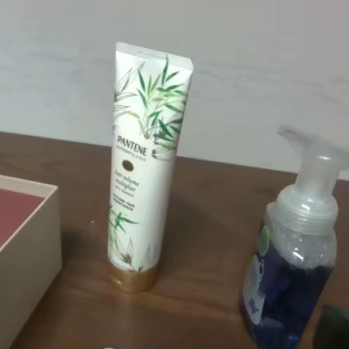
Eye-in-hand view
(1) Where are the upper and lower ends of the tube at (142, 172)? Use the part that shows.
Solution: (155, 47) and (129, 291)
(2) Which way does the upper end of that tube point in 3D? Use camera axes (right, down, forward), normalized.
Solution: [0.13, -0.91, -0.40]
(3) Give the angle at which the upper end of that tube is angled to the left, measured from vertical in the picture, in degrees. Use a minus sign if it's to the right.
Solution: -6
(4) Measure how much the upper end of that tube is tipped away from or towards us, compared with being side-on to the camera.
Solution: towards us by 26 degrees
